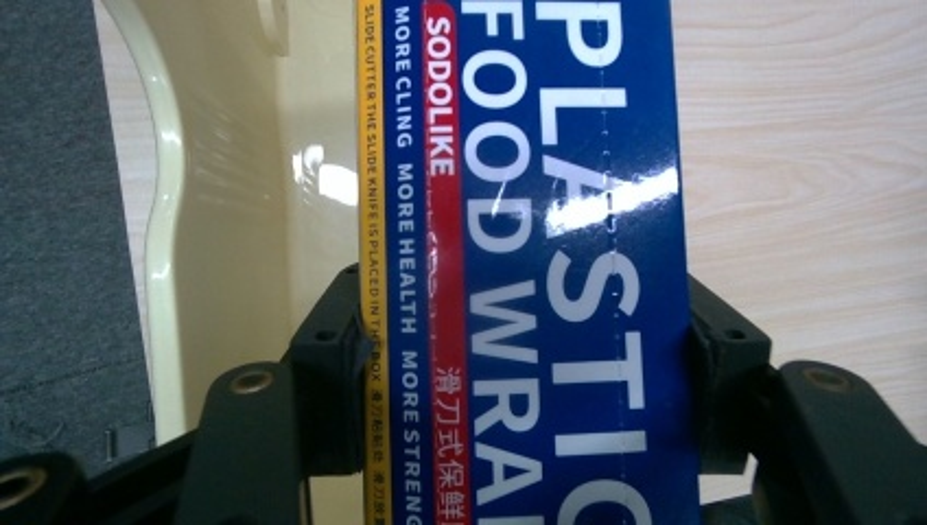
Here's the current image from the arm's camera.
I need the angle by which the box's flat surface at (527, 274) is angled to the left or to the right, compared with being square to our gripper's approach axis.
2° right.
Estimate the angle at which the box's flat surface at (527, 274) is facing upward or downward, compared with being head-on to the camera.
3° up.
